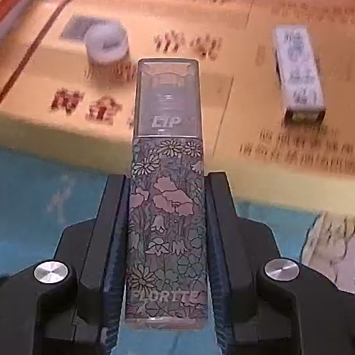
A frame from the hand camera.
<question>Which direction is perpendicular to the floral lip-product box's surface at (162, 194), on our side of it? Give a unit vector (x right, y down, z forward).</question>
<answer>x=0.00, y=-0.50, z=-0.87</answer>
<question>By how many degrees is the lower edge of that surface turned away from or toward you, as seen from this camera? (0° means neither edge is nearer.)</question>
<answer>toward by 28 deg</answer>
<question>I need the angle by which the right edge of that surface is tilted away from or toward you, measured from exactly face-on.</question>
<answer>toward by 2 deg</answer>
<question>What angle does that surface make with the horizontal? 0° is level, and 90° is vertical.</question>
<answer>6 deg</answer>
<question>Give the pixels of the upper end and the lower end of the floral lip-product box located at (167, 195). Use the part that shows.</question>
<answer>(167, 59) and (167, 329)</answer>
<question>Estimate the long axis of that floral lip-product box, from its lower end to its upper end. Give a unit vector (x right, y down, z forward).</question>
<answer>x=-0.01, y=-0.87, z=0.50</answer>
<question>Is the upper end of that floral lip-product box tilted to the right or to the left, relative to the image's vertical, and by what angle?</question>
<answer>0 deg</answer>
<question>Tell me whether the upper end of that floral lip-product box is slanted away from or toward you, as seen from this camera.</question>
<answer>away</answer>
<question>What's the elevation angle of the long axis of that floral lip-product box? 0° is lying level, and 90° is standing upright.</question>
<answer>5 deg</answer>
